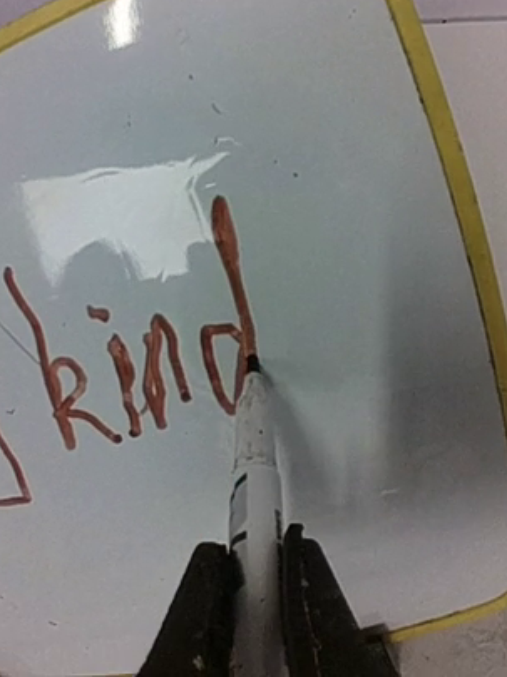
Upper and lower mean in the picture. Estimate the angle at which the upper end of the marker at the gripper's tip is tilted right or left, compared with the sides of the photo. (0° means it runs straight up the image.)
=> 1 deg left
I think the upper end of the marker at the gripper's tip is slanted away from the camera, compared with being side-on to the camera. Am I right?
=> yes
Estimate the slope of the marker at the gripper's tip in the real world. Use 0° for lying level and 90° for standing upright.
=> 31 deg
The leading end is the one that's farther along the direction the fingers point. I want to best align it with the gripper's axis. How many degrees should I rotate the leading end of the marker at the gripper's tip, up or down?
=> turn it 9 deg up
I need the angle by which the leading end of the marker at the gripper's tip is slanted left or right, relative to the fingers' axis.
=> 1 deg left
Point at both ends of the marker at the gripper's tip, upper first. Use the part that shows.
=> (252,355) and (259,676)
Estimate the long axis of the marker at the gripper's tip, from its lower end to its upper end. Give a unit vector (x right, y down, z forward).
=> [-0.01, -0.40, 0.92]
